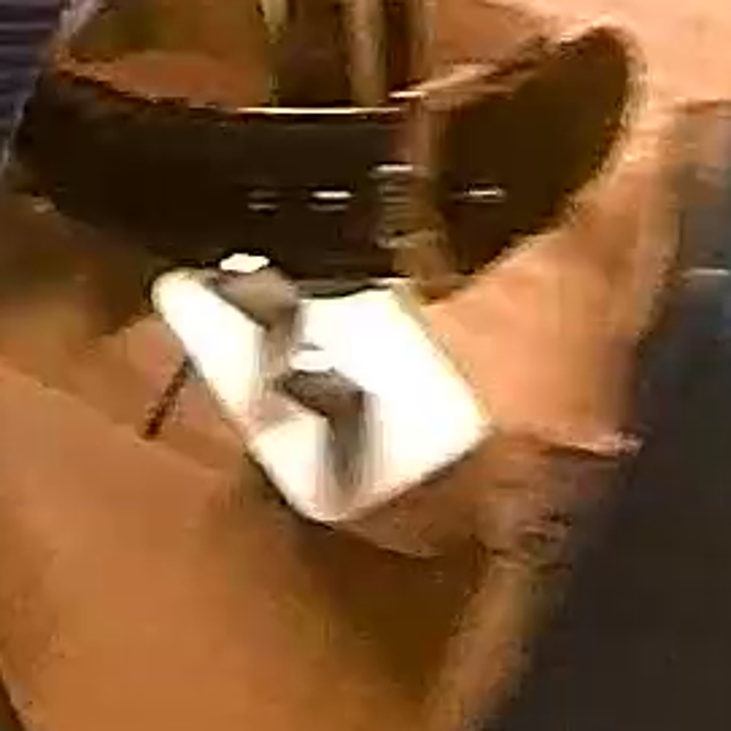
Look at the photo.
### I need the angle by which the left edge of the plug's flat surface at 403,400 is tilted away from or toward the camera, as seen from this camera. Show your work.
Normal (right, down, forward): (-0.10, -0.29, -0.95)
Result: 5 deg away from the camera

